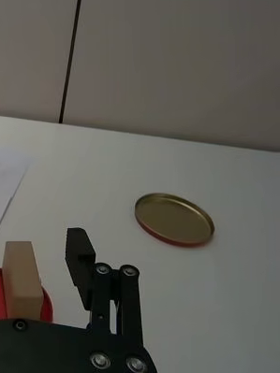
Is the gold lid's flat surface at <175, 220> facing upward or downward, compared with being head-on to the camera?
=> up
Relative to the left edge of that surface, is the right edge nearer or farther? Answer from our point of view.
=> farther
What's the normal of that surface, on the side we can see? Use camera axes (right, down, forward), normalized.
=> [0.26, -0.77, -0.58]
